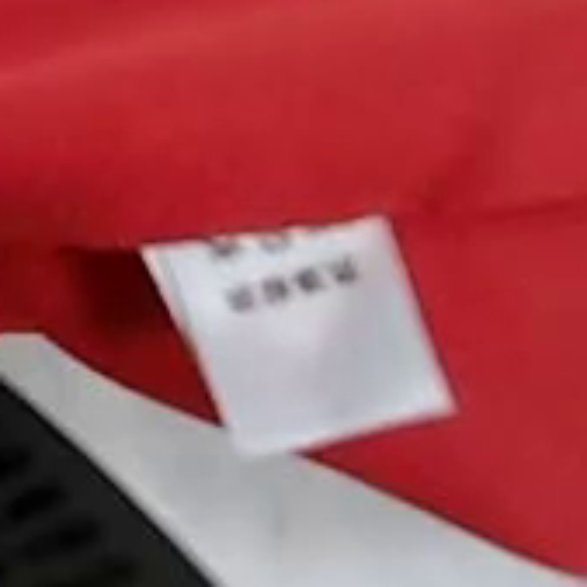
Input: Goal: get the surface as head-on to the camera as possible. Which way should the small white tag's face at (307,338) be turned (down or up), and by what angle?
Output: turn it 13° up
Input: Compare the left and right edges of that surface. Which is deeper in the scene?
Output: right
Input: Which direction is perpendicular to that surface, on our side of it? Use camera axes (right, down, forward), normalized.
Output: (0.45, 0.18, -0.87)
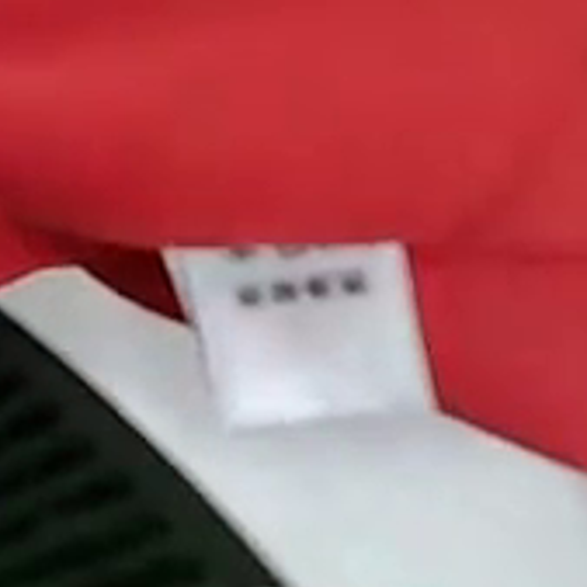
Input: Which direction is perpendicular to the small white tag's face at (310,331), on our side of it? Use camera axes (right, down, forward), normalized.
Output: (0.26, 0.48, -0.84)
